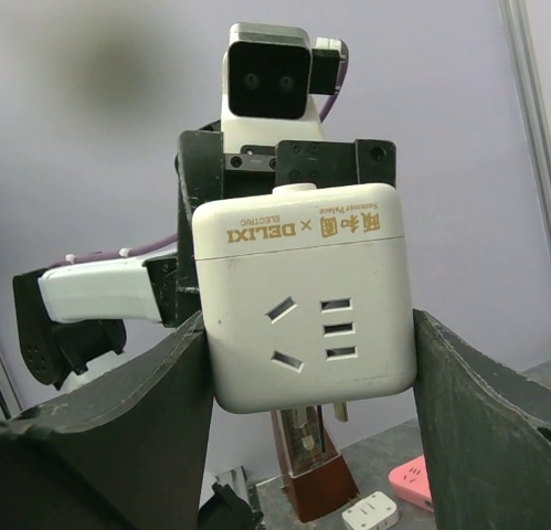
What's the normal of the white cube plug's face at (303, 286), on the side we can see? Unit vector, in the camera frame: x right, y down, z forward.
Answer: [-0.06, 0.05, -1.00]
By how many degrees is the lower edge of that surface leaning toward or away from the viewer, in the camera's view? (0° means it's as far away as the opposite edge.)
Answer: 5 deg away.
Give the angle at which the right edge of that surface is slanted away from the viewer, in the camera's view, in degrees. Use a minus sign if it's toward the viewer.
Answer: 0
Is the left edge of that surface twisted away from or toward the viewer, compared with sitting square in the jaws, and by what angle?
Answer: 2 deg toward.
